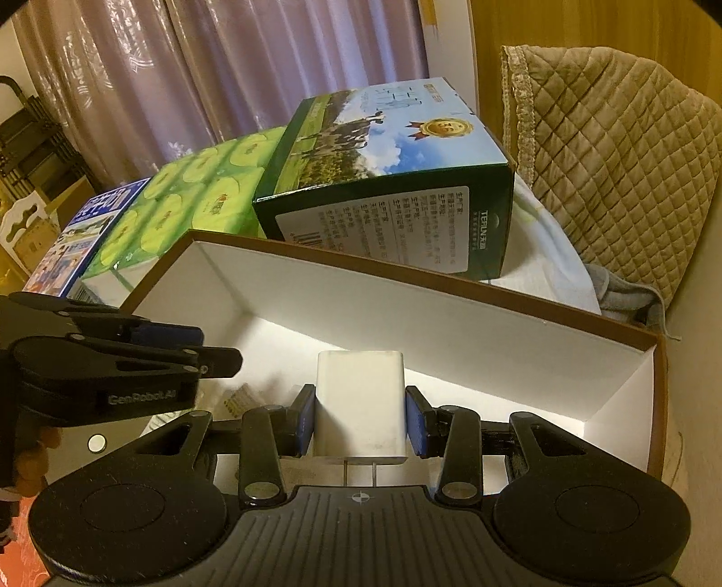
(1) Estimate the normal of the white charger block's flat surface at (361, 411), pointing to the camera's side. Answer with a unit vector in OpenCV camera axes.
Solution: x=-0.04, y=-0.61, z=-0.79
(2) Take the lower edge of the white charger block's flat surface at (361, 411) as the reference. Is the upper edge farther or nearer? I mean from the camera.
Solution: farther
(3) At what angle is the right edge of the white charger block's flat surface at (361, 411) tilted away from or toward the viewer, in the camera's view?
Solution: toward the viewer by 3 degrees
